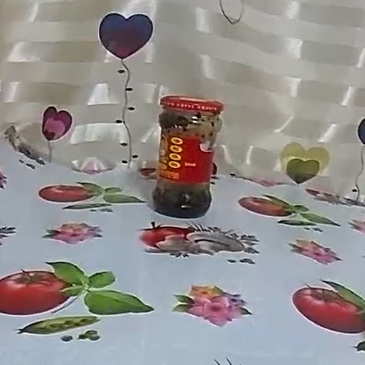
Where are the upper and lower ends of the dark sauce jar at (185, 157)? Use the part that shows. (190, 97) and (179, 217)
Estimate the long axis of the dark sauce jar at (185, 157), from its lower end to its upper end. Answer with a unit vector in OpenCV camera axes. x=0.09, y=-0.96, z=-0.27
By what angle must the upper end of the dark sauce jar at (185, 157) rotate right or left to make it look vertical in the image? Turn it 5 degrees left
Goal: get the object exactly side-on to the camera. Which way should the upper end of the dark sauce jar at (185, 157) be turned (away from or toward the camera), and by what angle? Turn it 13 degrees away from the camera
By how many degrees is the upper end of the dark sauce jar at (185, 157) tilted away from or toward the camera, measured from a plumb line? 1 degree away
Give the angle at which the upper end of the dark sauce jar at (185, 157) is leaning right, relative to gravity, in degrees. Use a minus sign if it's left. -1
